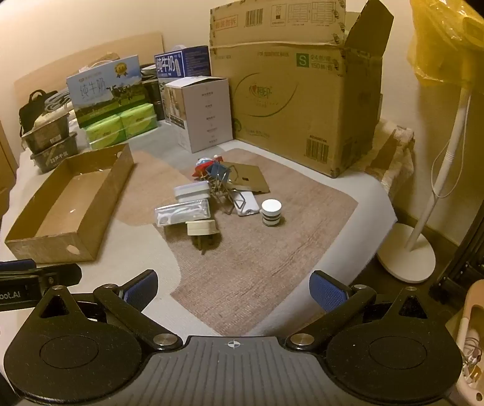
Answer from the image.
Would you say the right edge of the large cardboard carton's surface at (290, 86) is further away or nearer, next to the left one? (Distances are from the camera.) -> Nearer.
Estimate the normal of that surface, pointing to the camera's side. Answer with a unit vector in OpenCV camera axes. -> (-0.73, 0.44, -0.52)
